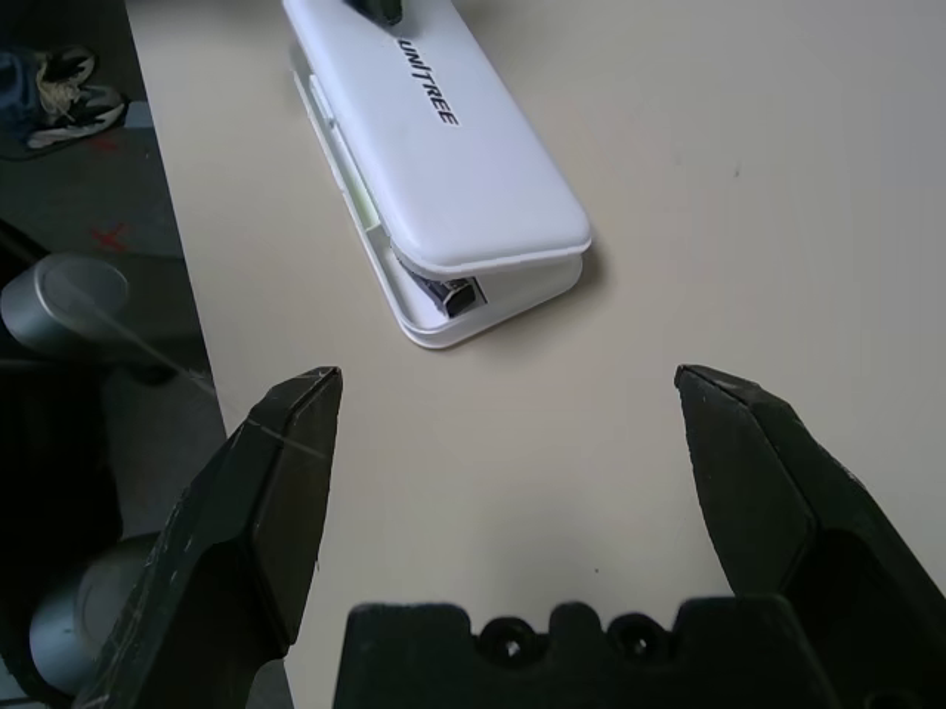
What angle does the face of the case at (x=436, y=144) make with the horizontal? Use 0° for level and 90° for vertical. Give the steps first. Normal (right, down, forward): (0.37, -0.50, -0.78)
Up: (-0.11, -0.34, -0.94)
Result: 31°.
